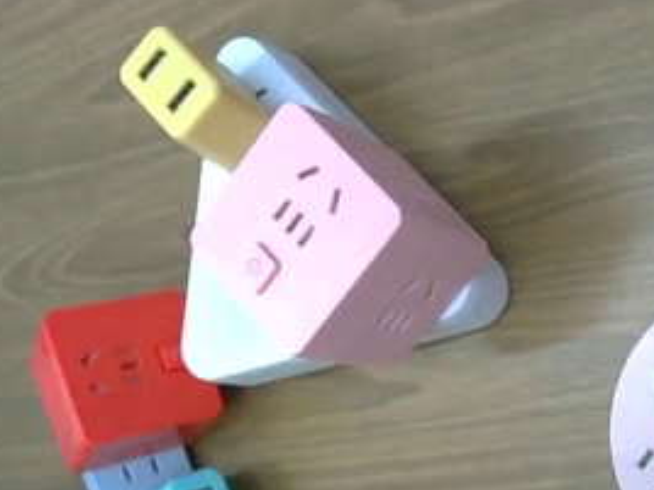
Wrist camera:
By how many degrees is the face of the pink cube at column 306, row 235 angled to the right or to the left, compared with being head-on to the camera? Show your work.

Normal (right, down, forward): (-0.58, -0.18, -0.79)
Result: to the left by 37 degrees

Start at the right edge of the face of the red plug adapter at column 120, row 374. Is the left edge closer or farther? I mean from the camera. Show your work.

Normal (right, down, forward): (0.38, -0.33, -0.86)
Result: closer

